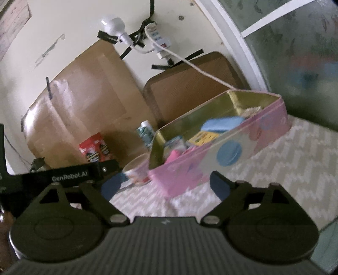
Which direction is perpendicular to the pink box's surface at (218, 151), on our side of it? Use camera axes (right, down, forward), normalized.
[0.01, 0.28, -0.96]

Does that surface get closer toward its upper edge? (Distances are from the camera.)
yes

